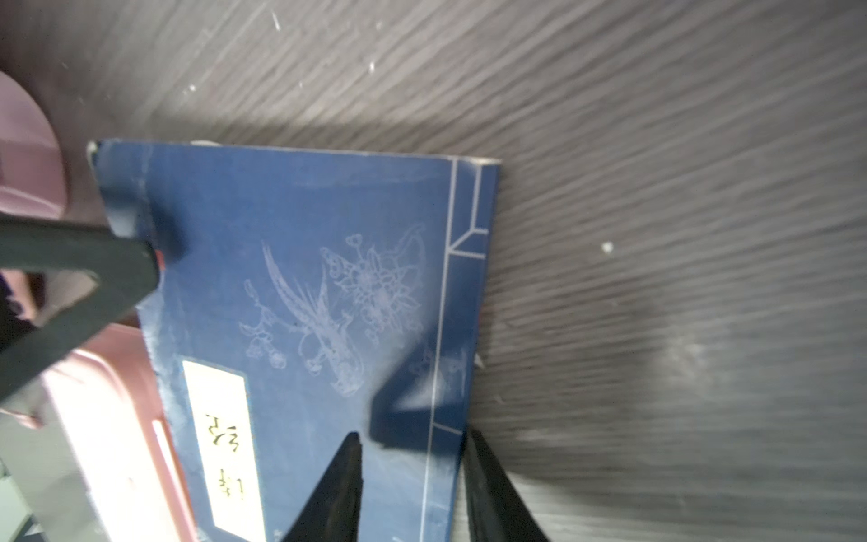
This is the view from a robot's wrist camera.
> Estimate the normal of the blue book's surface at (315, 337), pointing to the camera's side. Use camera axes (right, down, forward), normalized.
[-0.22, 0.27, -0.94]
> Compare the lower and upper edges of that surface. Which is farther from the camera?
The lower edge
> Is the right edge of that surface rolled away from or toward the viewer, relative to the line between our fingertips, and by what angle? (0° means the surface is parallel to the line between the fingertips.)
16 deg toward the viewer
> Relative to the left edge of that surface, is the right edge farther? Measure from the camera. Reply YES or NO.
NO
